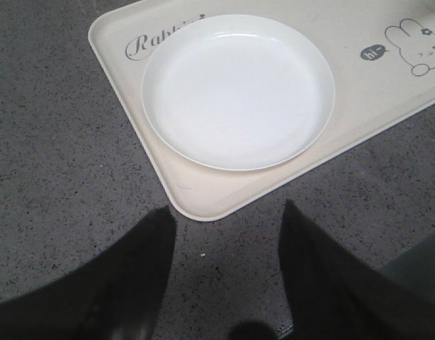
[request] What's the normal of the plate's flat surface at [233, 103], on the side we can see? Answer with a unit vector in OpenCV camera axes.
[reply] x=-0.03, y=-0.41, z=-0.91
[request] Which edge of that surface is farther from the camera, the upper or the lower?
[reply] upper
